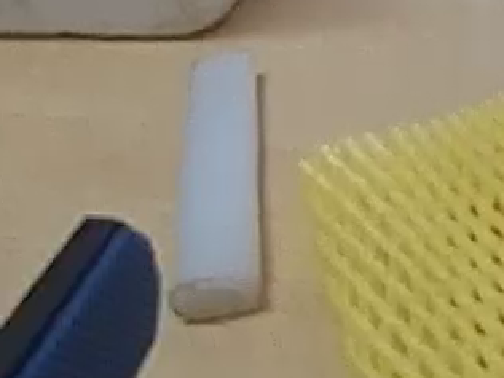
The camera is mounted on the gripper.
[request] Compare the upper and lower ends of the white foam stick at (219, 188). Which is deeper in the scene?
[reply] Upper
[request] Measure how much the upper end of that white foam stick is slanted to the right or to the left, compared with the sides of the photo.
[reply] Right by 2°
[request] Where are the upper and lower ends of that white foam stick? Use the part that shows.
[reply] (226, 51) and (217, 325)
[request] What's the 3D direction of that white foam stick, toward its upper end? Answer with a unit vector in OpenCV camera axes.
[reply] [0.00, -0.63, 0.78]
